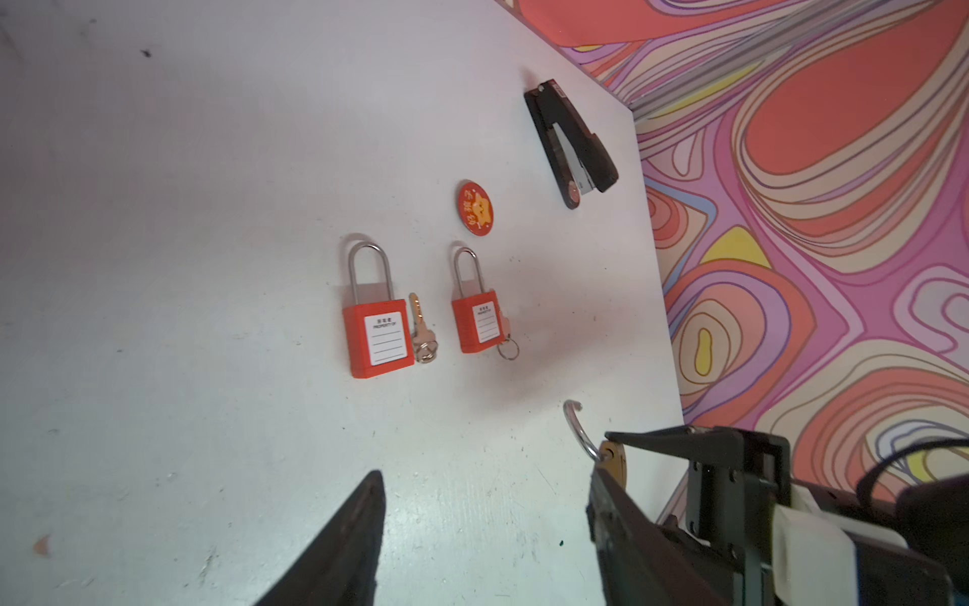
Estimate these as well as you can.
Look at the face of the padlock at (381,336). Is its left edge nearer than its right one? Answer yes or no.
Yes
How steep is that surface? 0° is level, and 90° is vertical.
0 degrees
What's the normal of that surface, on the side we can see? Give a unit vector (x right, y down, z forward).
x=0.70, y=-0.13, z=-0.70
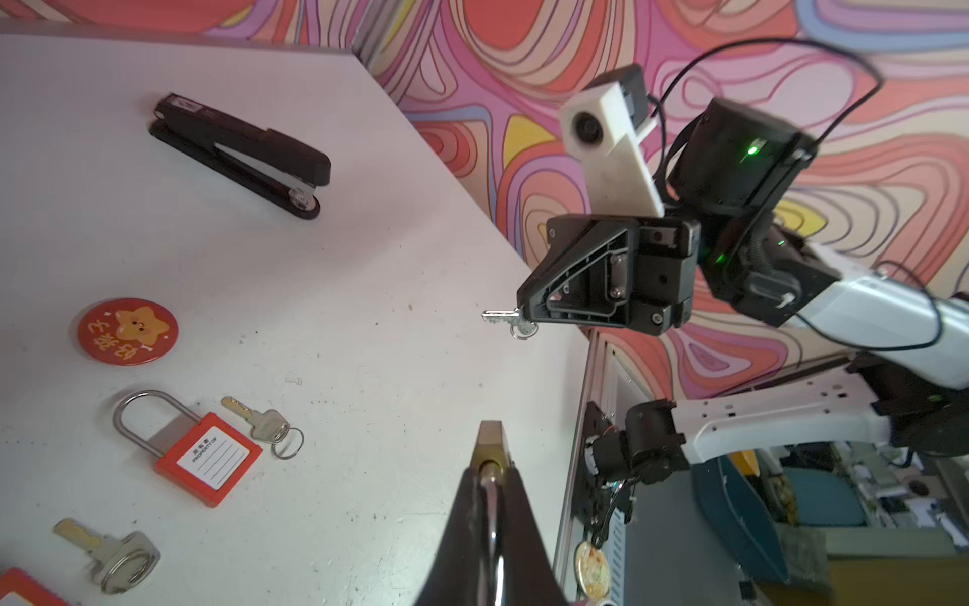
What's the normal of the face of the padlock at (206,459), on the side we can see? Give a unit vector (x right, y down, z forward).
x=0.65, y=-0.46, z=-0.61
